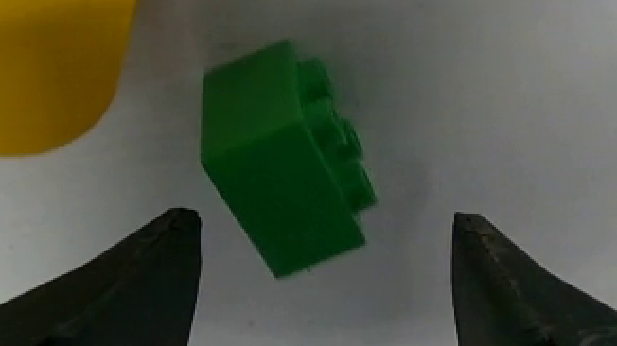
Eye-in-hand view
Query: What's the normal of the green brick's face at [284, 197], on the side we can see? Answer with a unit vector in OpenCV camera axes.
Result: (0.09, 0.56, -0.82)
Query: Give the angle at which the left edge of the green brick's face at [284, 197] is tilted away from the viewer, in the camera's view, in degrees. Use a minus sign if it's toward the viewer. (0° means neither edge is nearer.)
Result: -5
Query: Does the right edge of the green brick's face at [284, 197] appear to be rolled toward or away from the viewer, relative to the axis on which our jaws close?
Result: away from the viewer
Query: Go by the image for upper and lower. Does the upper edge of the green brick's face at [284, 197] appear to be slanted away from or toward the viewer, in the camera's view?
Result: toward the viewer
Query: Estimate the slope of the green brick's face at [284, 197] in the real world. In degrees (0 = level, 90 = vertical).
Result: 2°
